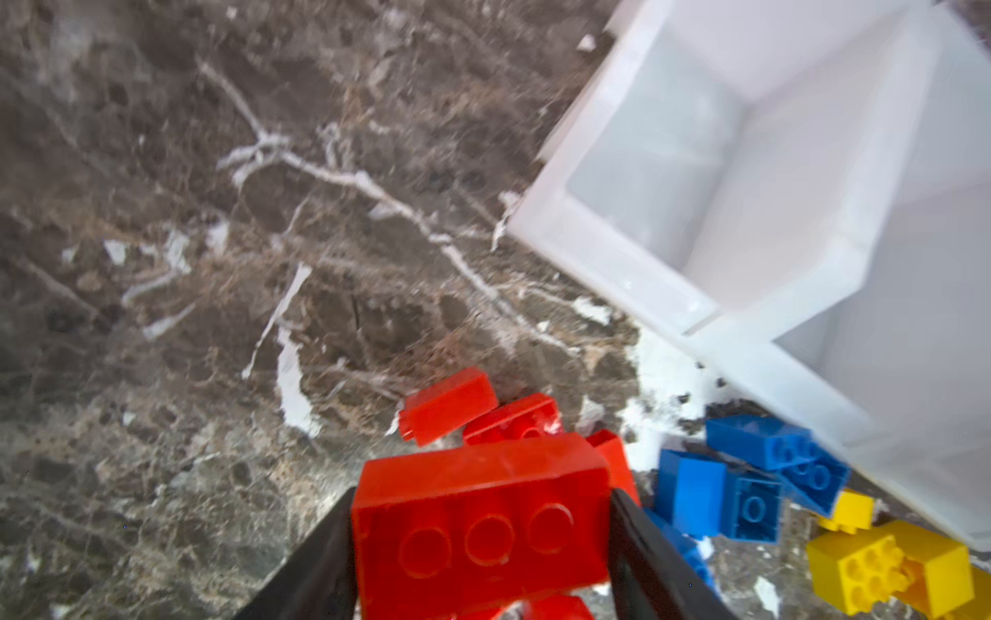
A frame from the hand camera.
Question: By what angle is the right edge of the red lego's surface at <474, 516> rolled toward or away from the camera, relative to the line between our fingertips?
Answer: 9° away from the camera

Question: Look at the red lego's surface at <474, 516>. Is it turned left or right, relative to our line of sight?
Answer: Right

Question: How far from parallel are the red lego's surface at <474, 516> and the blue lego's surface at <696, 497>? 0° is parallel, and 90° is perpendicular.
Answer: 6°

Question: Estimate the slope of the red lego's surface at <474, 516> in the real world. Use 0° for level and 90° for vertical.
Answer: 6°

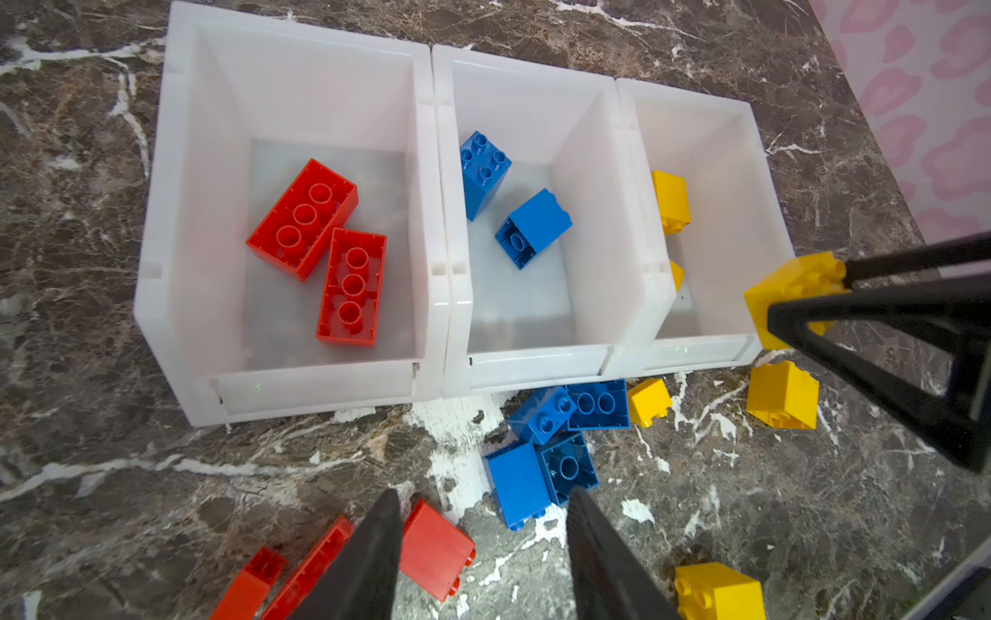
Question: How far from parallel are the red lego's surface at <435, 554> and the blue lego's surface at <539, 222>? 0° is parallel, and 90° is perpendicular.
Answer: 1°

